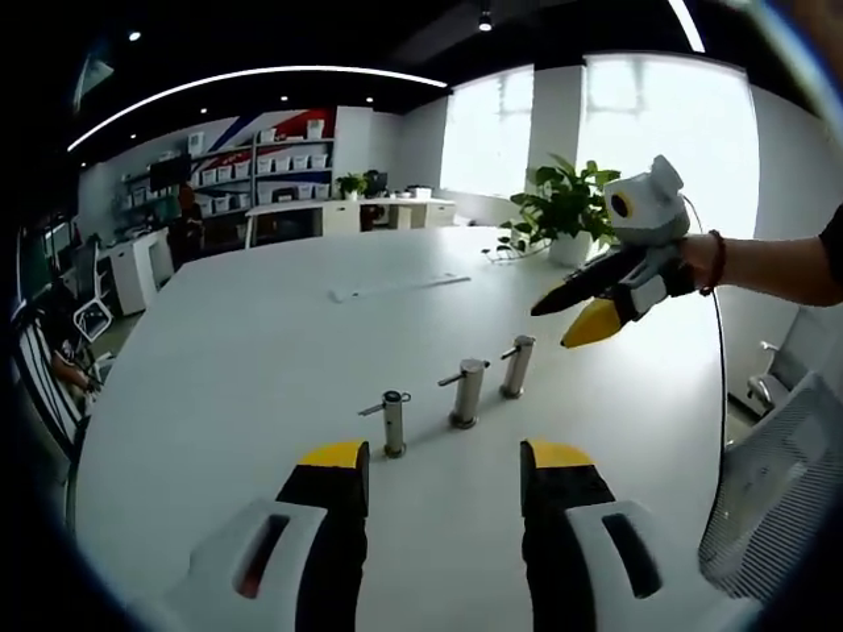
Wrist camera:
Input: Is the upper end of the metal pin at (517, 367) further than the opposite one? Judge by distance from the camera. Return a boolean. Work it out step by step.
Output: Ends: upper (525, 335); lower (509, 398)
Axis, lower to upper (right, down, forward): (0.05, -0.91, -0.41)
Result: false
